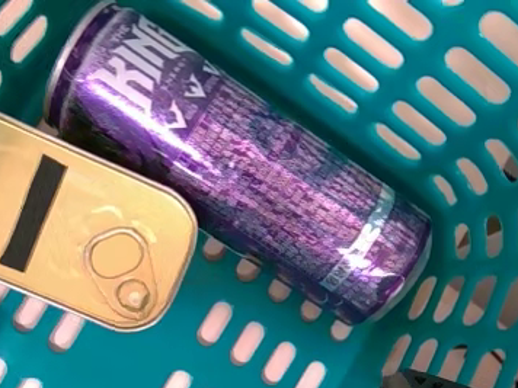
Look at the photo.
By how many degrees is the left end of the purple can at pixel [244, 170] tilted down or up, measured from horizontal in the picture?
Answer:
up by 36 degrees
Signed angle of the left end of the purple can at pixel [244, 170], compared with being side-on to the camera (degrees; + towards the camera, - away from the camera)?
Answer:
2
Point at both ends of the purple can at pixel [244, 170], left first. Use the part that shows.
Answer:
[67, 42] and [406, 290]
